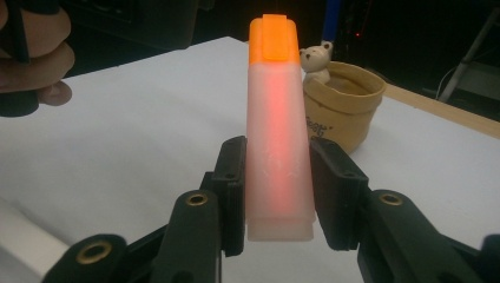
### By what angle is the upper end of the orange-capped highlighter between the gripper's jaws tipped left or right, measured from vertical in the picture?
1 degree left

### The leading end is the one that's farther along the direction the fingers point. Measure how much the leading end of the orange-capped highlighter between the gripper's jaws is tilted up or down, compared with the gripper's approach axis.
51 degrees up

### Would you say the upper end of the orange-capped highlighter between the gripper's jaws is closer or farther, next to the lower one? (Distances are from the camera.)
farther

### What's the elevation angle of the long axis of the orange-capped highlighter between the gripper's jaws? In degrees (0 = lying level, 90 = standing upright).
30 degrees

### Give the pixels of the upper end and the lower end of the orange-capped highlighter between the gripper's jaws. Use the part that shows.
275,13 and 279,240

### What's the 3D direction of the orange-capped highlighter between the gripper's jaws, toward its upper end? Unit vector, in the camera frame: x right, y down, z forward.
(0.02, -0.93, 0.36)

